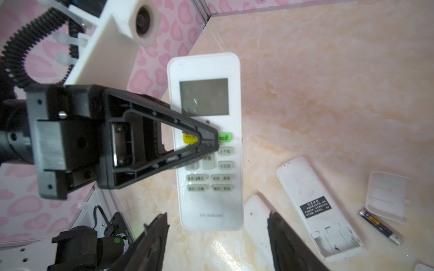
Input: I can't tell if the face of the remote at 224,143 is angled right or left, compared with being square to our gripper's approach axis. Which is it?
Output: left
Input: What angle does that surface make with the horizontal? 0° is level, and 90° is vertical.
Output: 39 degrees
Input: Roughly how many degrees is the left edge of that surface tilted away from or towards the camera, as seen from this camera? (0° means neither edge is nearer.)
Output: 4 degrees away from the camera
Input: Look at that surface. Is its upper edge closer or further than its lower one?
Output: closer
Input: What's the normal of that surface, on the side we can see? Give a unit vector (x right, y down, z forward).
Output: [-0.11, 0.14, -0.98]
